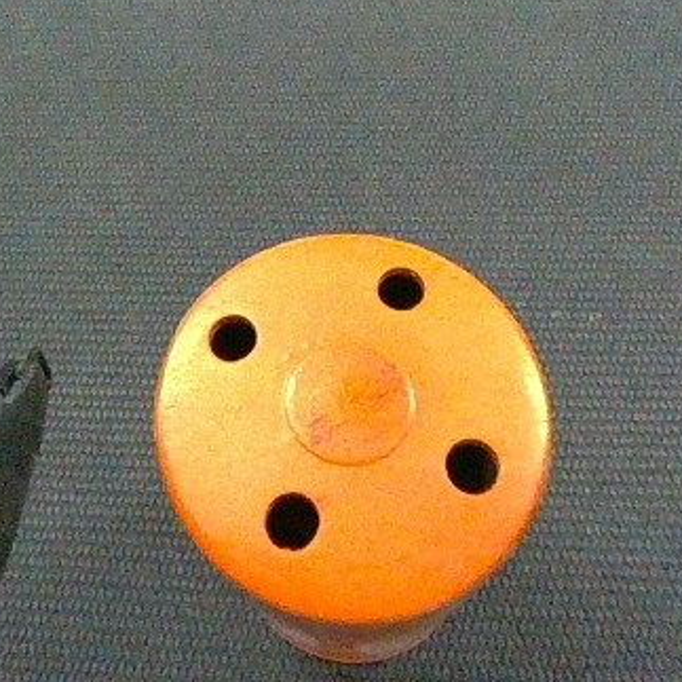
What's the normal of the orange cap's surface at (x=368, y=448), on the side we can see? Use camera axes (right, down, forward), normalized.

x=0.02, y=-0.41, z=-0.91

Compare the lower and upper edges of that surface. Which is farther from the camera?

the upper edge

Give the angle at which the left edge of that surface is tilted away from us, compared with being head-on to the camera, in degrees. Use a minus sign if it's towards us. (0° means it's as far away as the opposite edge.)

-3

